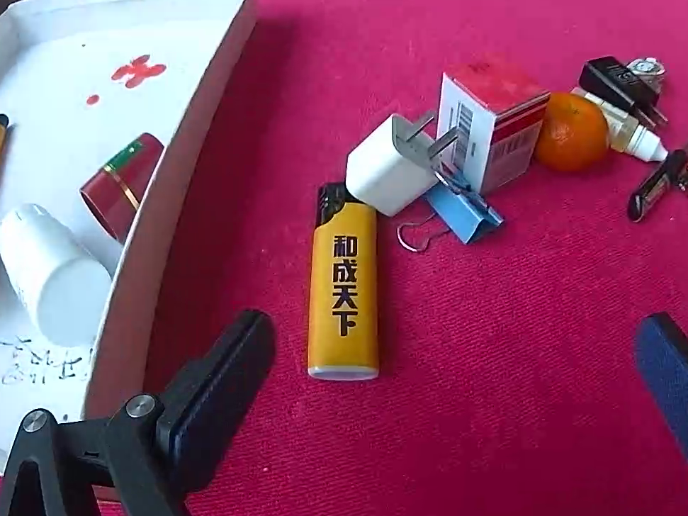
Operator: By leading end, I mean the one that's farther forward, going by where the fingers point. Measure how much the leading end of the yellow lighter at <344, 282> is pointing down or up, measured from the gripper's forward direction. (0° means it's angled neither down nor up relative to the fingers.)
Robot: 37 deg up
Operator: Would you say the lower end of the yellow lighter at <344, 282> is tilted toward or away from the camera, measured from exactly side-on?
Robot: toward
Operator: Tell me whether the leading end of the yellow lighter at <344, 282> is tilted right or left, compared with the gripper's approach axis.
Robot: left
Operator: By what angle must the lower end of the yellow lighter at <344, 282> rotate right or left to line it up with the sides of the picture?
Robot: 0 deg
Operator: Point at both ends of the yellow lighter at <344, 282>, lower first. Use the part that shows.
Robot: <345, 380> and <346, 183>
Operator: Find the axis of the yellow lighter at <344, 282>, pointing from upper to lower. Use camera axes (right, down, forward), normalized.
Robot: (-0.02, 0.86, -0.51)
